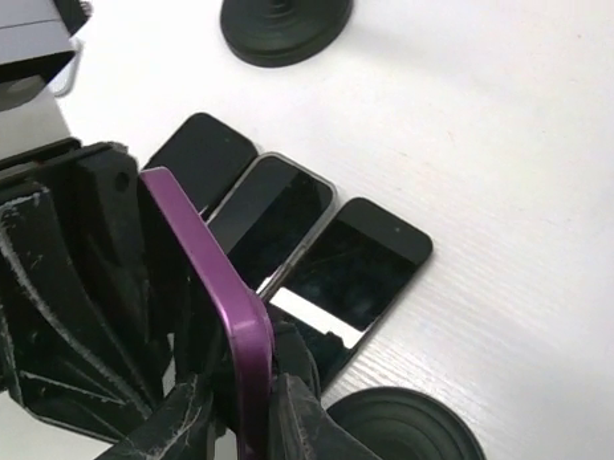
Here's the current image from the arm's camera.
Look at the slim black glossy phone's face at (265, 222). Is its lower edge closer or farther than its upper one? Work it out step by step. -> Normal (right, down, forward): [-0.22, -0.42, -0.88]
Result: Closer.
